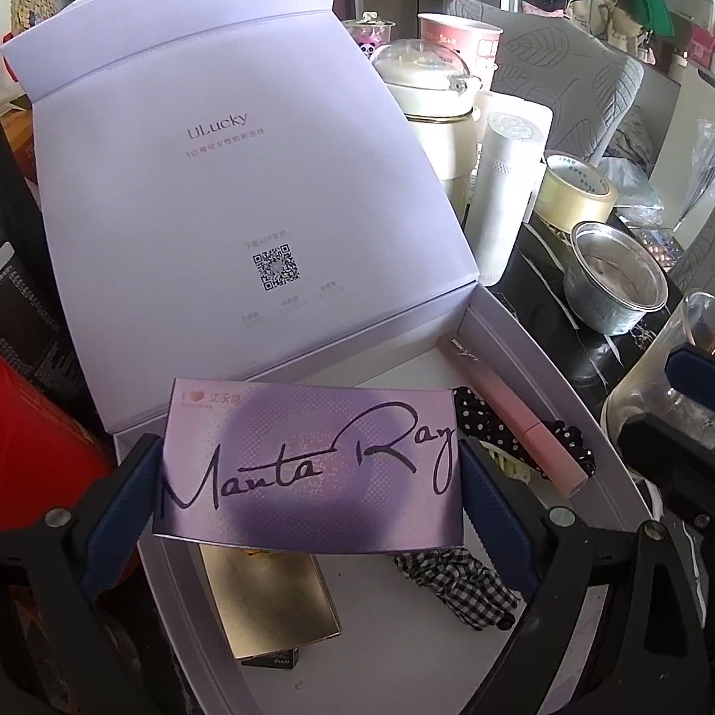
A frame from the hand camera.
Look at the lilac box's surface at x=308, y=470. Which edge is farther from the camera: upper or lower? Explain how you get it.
Normal (right, down, forward): (0.12, -0.44, -0.89)
Result: Upper

